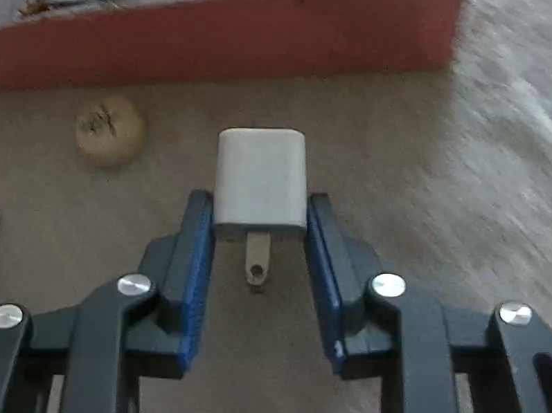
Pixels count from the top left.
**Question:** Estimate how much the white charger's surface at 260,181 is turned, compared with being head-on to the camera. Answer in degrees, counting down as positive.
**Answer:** -21

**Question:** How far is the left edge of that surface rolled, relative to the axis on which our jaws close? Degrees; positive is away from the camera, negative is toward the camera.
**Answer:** 8

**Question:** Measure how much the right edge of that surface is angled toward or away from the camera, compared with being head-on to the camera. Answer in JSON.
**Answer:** {"direction": "toward", "degrees": 8}

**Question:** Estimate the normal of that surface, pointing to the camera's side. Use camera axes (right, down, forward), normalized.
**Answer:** (-0.09, -0.30, -0.95)

